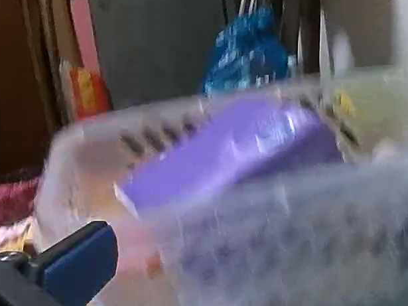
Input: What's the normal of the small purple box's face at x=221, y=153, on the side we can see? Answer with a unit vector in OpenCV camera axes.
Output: (-0.44, -0.78, -0.43)
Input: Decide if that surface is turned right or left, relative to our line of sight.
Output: Left.
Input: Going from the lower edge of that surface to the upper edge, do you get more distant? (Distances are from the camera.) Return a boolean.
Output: True
